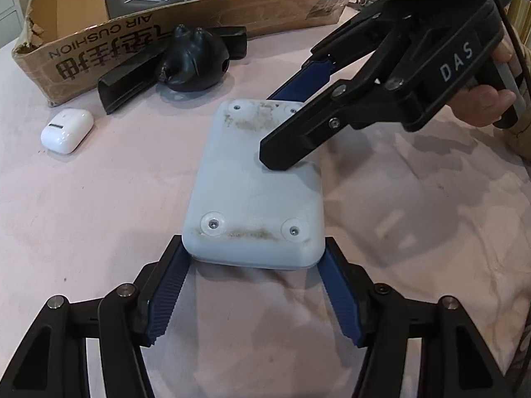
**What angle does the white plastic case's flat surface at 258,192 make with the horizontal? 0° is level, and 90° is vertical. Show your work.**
Normal (right, down, forward): [0.01, -0.46, -0.89]
Up: [0.07, -0.51, -0.86]
Result: 5 degrees

